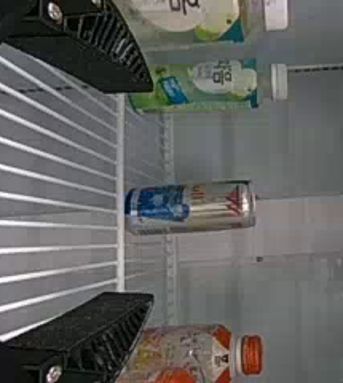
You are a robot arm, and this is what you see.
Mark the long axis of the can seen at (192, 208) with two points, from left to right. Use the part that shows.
(125, 215) and (254, 201)
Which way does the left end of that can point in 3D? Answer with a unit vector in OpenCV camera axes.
(-0.95, 0.10, 0.29)
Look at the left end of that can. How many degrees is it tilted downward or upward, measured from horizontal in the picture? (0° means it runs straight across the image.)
6 deg downward
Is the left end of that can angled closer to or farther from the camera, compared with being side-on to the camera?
farther from the camera
